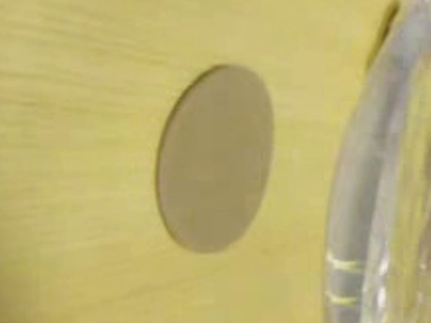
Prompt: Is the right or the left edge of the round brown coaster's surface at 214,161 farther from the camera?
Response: the right edge

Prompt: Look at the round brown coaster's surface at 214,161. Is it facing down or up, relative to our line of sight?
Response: down

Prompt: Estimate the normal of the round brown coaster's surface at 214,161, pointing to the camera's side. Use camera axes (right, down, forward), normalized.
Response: (0.81, 0.12, -0.57)

